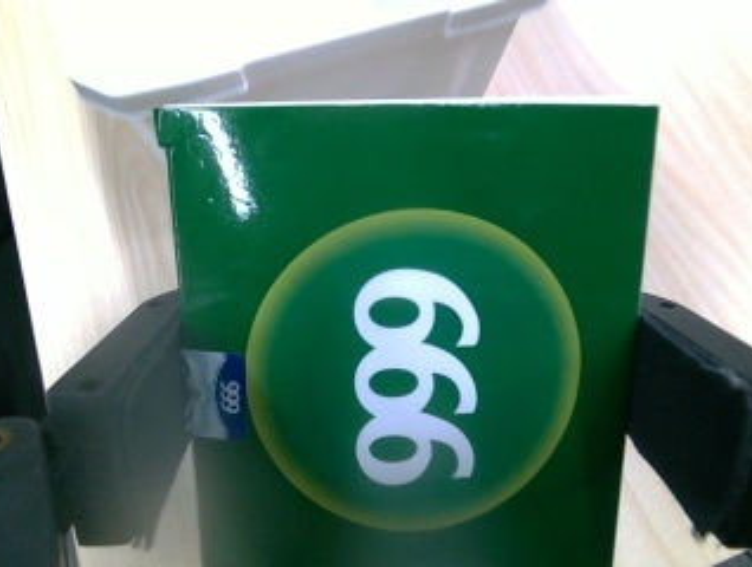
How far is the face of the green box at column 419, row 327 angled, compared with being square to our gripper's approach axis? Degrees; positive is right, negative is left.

-1

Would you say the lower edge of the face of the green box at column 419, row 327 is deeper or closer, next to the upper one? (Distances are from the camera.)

Deeper.

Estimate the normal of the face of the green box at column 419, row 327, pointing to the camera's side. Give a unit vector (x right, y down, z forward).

x=0.01, y=0.16, z=-0.99

